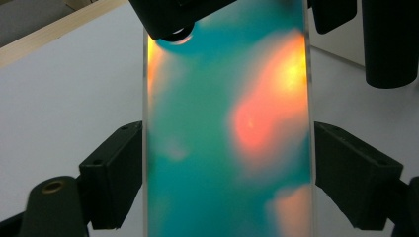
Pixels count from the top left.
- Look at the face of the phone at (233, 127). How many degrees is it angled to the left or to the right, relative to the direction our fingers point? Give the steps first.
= Normal (right, down, forward): [0.05, -0.03, -1.00]
Fingers: [0.00, -0.30, 0.95]
Result: right by 3°
